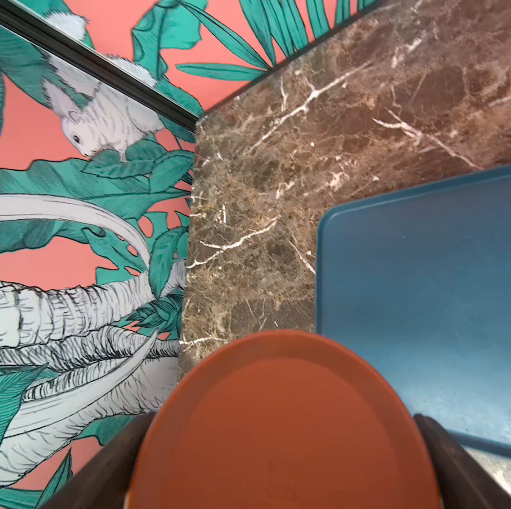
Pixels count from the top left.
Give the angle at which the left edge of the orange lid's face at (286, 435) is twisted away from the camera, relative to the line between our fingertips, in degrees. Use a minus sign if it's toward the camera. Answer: 3
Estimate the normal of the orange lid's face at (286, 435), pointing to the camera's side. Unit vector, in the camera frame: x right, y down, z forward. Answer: (-0.13, -0.44, -0.89)
